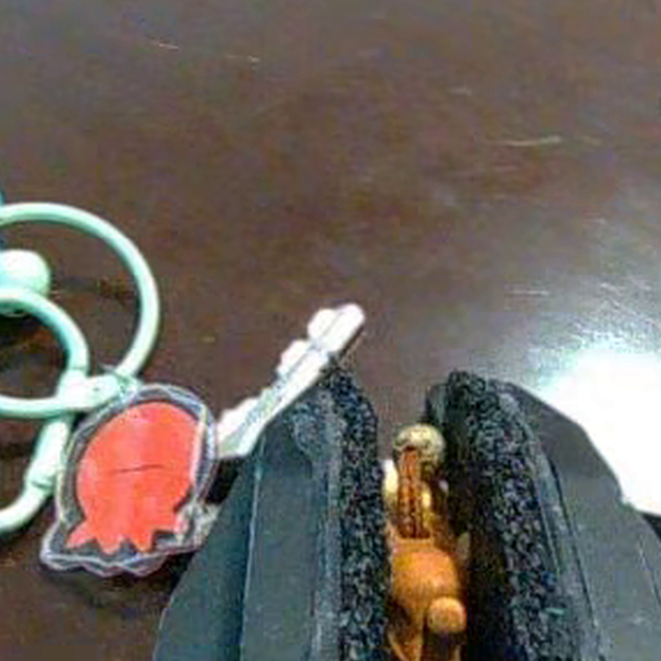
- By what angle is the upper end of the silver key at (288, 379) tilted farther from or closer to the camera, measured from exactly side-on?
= Farther by 31°
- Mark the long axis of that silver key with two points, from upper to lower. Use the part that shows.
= (358, 307) and (217, 453)
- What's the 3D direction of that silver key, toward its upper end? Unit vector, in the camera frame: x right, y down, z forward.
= x=0.57, y=-0.59, z=0.57
